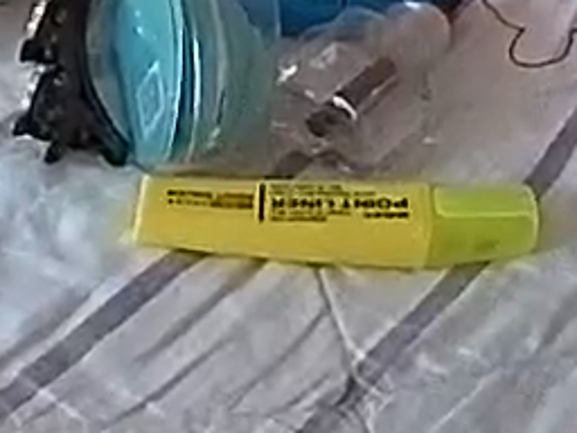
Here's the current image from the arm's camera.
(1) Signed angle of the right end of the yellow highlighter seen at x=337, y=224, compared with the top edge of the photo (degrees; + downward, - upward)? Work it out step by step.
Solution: Ends: right x=539, y=227; left x=135, y=207
Result: 3
